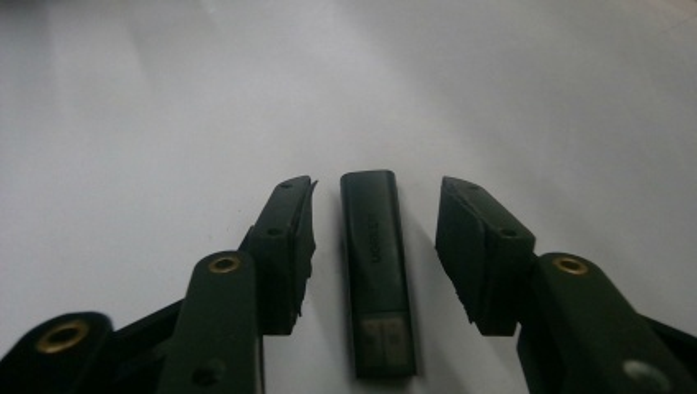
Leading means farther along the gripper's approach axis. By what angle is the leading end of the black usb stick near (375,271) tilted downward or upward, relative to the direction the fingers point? 44° upward
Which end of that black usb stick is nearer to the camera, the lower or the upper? the lower end
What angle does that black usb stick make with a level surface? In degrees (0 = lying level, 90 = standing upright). 2°
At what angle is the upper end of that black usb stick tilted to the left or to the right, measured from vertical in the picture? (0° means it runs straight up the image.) 5° to the left
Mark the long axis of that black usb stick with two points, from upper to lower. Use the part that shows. (366,171) and (386,384)
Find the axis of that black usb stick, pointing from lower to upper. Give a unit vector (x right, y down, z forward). x=-0.06, y=-0.88, z=0.47
